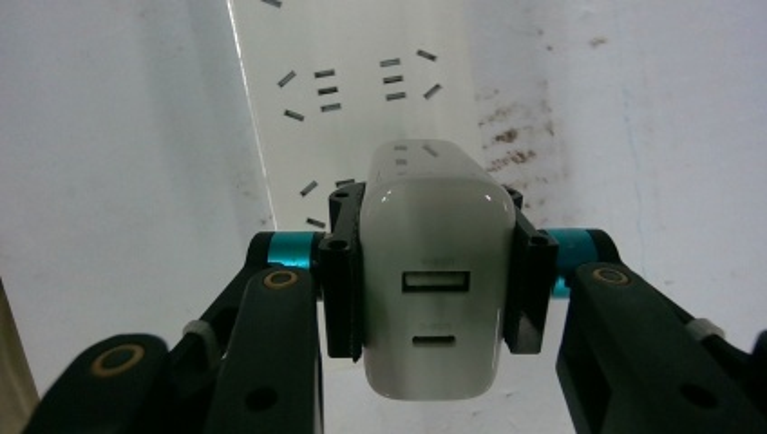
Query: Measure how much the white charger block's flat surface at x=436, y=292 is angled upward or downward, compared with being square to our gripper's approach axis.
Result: 0 degrees.
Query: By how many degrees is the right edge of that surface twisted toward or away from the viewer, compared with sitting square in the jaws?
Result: 0 degrees.
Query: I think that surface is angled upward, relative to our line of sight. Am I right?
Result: Nope.
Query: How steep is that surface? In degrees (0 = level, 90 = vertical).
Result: 12 degrees.
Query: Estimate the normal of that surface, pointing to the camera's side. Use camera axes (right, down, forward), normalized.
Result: (0.01, 0.31, -0.95)
